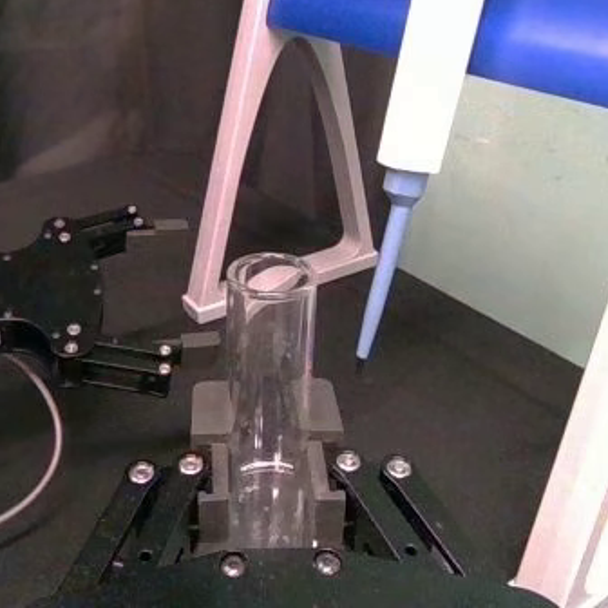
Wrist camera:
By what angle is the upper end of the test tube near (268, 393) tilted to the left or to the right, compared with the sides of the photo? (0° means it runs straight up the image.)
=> To the left by 1 degree
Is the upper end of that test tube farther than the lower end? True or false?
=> False
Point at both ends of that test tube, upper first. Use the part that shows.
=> (266, 254) and (271, 548)
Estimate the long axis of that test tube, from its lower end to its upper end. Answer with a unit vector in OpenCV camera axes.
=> [0.00, -0.93, -0.38]
